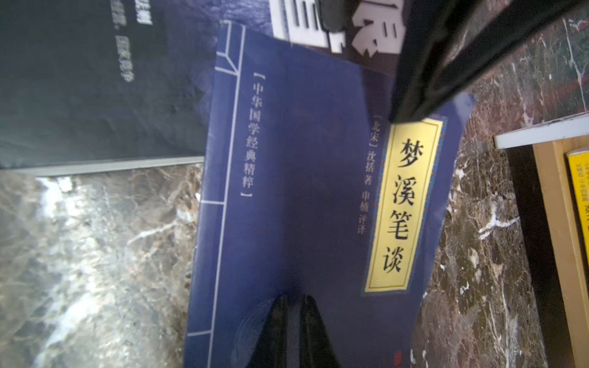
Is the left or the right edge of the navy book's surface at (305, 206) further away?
right

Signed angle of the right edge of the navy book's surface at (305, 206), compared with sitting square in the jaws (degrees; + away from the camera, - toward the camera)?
18

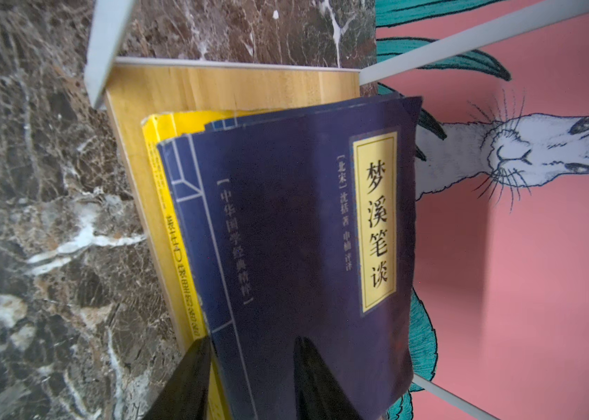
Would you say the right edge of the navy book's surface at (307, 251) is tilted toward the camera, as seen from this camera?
no

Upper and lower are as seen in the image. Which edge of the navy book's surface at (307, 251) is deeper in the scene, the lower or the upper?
lower

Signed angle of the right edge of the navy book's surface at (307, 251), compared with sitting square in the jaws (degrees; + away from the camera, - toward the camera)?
28

